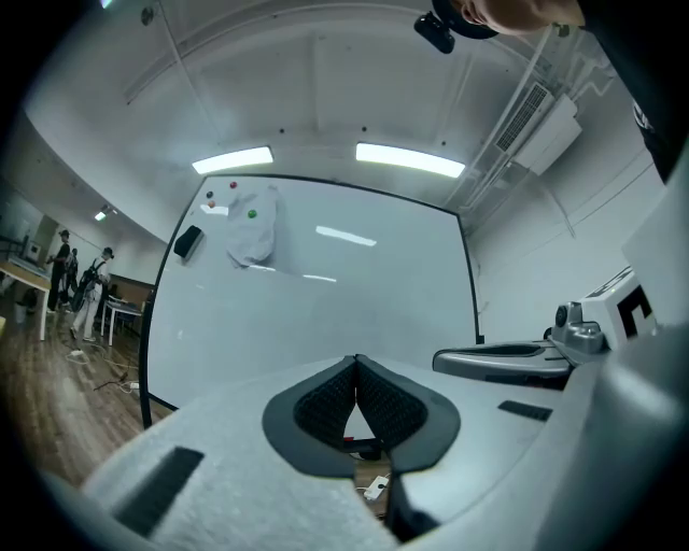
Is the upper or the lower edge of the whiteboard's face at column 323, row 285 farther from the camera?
The upper edge.
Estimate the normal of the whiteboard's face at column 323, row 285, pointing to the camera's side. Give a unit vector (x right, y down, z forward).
[0.15, -0.30, -0.94]
